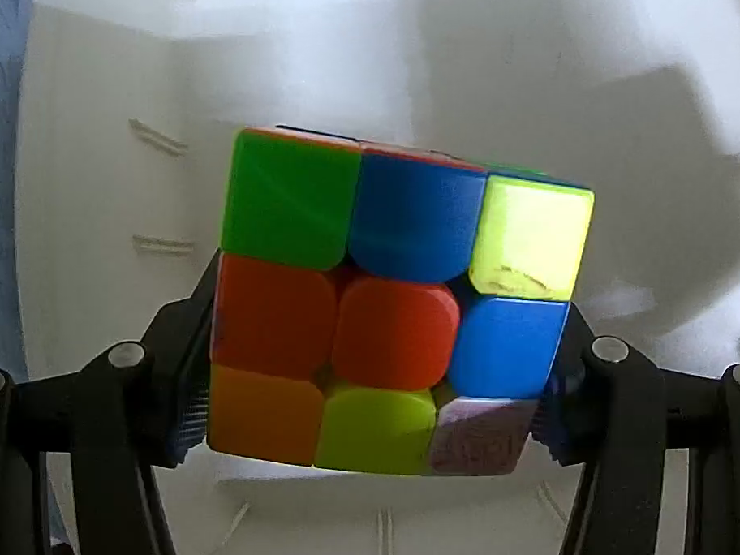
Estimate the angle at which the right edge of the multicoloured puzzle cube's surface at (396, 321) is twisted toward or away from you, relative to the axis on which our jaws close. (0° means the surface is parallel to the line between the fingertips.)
0°

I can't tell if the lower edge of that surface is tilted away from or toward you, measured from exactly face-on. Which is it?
away from me

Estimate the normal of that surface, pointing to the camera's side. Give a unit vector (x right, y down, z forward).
(0.03, 0.33, -0.95)

